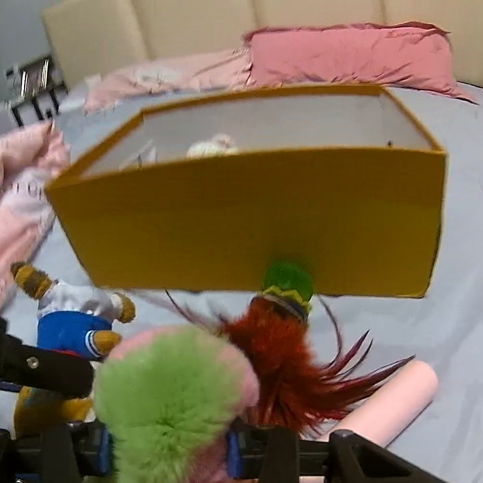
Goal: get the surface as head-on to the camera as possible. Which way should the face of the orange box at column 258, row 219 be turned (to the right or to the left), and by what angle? turn it right by 9 degrees
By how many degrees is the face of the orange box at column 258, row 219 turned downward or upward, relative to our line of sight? down by 31 degrees
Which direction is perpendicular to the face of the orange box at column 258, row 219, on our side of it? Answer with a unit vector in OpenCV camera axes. x=-0.18, y=0.56, z=-0.81
